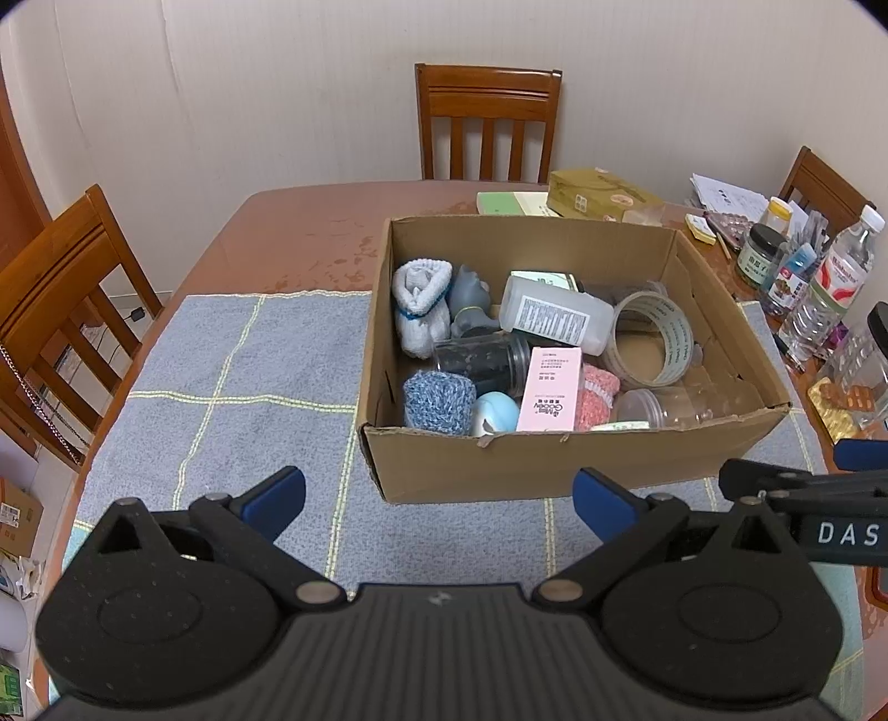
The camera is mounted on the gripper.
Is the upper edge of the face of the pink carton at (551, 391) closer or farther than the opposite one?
Farther

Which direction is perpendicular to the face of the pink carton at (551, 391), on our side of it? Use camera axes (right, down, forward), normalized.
(-0.31, -0.63, -0.71)

